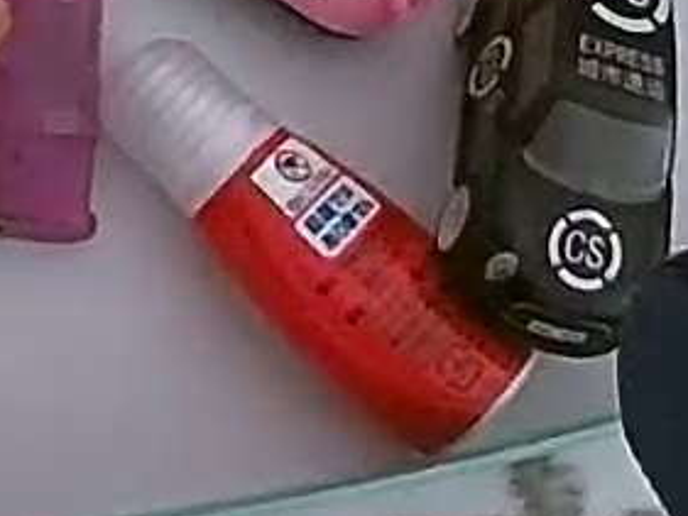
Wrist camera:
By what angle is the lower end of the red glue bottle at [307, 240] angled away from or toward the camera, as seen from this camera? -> 5 degrees toward the camera
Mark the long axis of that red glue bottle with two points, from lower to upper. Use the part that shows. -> [485, 421] and [128, 57]
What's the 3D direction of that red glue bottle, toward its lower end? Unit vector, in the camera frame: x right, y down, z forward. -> x=0.70, y=0.71, z=-0.07
